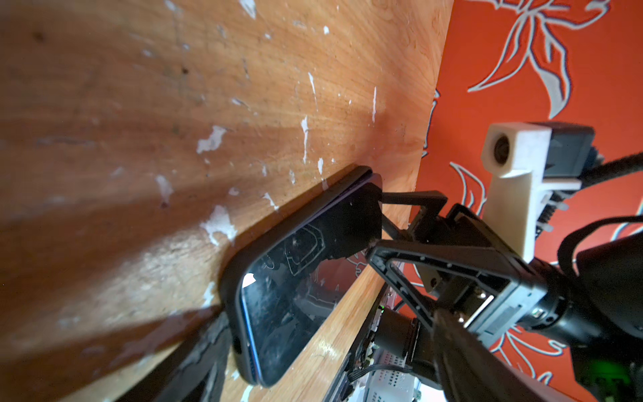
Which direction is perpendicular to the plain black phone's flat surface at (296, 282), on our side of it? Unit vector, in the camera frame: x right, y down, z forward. (0.84, 0.15, -0.53)
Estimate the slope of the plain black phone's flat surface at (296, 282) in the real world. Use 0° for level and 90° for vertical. 6 degrees.
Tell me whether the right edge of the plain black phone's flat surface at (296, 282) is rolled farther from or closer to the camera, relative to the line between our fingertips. Farther.
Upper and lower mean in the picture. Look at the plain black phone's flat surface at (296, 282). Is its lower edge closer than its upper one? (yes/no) No.
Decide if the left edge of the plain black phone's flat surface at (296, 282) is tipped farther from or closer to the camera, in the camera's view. Closer.
